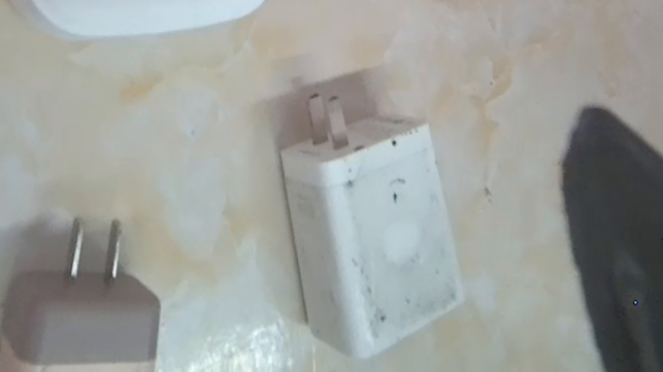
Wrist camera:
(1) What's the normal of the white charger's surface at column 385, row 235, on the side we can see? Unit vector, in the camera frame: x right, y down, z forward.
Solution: x=0.58, y=0.12, z=-0.80
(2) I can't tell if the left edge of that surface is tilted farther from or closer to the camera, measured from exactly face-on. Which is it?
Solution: closer to the camera
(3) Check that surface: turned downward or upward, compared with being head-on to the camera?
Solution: downward
